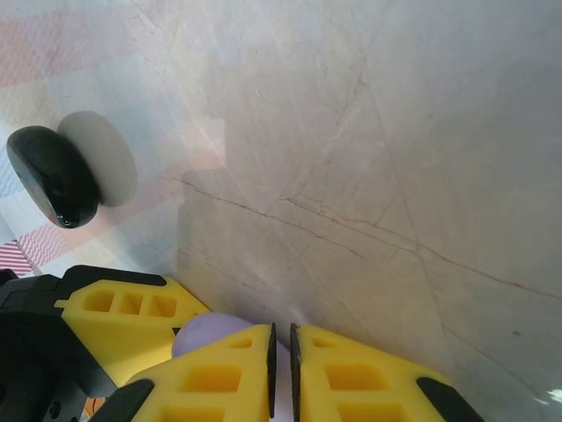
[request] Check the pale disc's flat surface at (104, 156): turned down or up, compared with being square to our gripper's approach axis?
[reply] Down
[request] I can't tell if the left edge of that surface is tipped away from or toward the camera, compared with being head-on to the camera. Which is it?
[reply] Away
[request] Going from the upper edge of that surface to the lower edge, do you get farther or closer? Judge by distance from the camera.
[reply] Farther
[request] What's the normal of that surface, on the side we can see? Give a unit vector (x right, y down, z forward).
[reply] x=-0.63, y=0.47, z=-0.61
